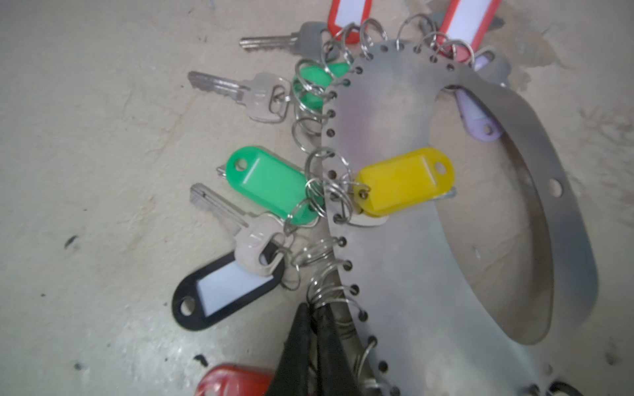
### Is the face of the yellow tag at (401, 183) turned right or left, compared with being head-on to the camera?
right

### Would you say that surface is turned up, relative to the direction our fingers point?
yes

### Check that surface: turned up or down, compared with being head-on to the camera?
up

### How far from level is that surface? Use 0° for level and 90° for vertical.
3 degrees

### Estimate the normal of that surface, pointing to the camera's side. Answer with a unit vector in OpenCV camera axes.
[0.08, -0.22, -0.97]

